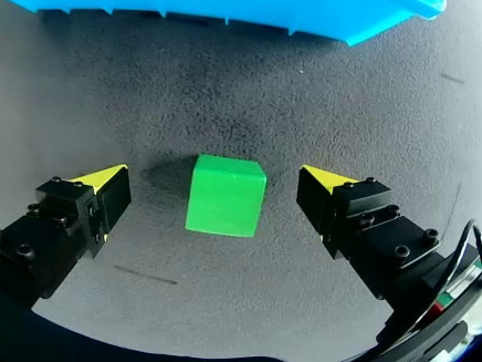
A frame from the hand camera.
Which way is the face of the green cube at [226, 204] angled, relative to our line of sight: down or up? Down
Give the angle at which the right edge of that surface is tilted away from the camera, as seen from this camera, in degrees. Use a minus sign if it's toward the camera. 4
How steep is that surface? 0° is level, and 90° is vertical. 3°
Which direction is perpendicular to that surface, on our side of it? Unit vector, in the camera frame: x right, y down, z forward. (0.12, 0.29, -0.95)
